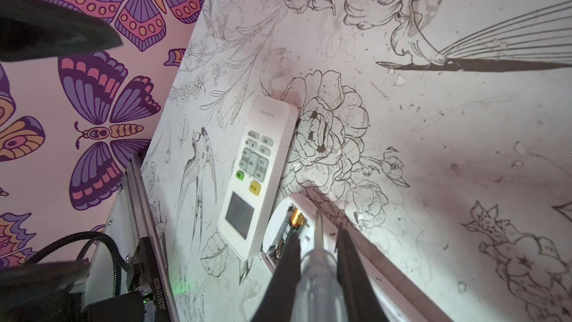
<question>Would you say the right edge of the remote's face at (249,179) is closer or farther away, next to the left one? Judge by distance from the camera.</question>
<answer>Closer.</answer>
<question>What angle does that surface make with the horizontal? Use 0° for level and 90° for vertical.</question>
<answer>2°.</answer>
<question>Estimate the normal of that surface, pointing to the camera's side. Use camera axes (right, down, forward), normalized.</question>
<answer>(-0.70, -0.06, -0.71)</answer>
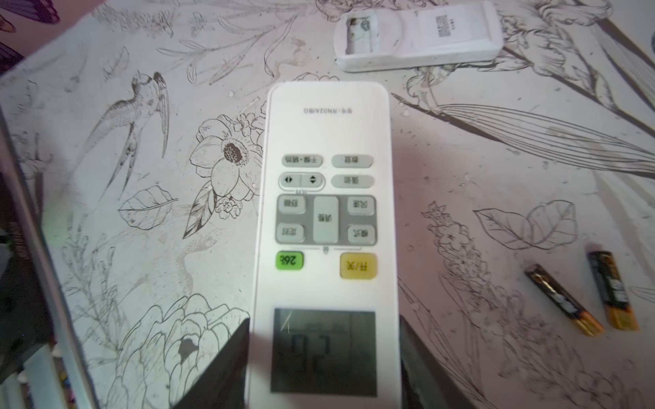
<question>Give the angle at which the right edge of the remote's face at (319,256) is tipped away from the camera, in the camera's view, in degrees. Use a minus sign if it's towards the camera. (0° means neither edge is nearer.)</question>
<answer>-3</answer>
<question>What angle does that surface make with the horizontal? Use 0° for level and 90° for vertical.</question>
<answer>7°.</answer>
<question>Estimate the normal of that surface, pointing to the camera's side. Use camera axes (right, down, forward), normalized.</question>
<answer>(-0.01, -0.23, -0.97)</answer>
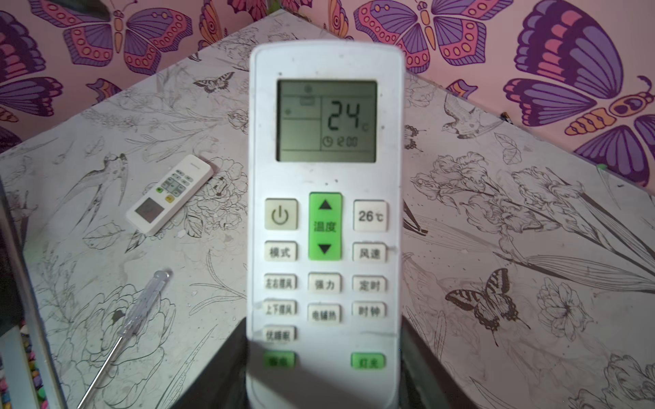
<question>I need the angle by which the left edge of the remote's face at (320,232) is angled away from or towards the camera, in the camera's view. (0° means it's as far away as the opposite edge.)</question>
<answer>1° away.</answer>
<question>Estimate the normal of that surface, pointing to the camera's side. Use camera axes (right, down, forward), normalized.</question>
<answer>(0.01, 0.02, -1.00)</answer>
